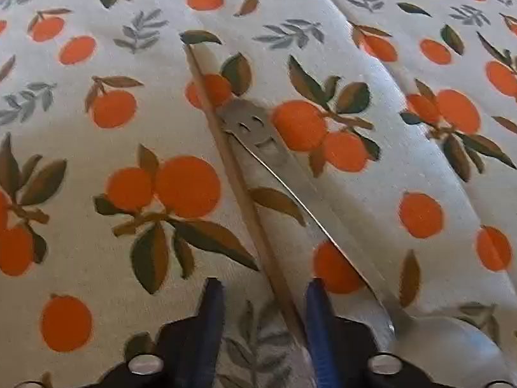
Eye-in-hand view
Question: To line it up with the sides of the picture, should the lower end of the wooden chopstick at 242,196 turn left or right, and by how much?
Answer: turn it left by 22 degrees

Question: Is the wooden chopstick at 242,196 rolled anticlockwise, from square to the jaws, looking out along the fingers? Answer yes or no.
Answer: yes

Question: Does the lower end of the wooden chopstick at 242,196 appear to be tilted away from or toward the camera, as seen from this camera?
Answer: toward

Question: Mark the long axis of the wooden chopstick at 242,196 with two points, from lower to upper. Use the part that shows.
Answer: 303,346 and 184,45

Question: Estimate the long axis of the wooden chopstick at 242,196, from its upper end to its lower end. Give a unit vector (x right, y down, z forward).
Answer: x=0.35, y=0.85, z=-0.40

